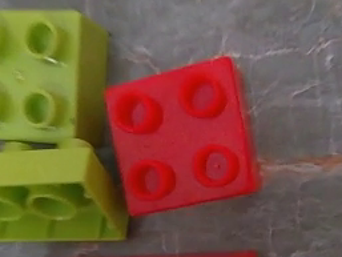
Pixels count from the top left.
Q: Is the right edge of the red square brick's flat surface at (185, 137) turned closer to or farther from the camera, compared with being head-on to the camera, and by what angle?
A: Closer to the camera by 14°.
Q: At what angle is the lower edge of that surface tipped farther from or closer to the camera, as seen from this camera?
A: Closer to the camera by 5°.
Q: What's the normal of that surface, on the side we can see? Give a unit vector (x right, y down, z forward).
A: [-0.27, -0.11, -0.96]
